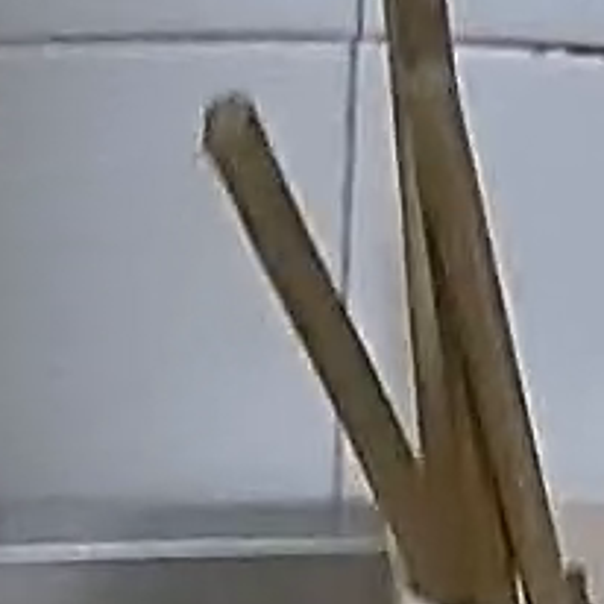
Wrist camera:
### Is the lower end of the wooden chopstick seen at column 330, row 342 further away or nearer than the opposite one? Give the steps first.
Ends: lower column 443, row 589; upper column 215, row 97
Axis, upper to lower (right, down, forward): x=0.37, y=0.81, z=0.46
Result: further away

